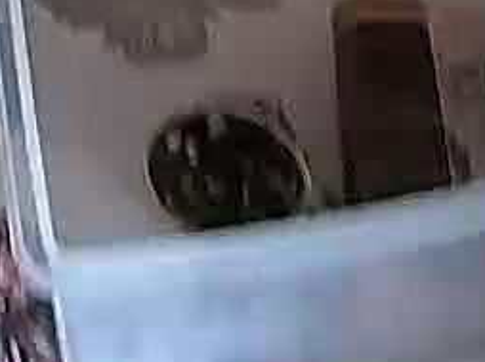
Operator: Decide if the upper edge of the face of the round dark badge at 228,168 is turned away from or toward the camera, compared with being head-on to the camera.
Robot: Away from the camera.
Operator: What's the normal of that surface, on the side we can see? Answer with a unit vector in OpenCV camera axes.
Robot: [0.10, -0.53, -0.85]
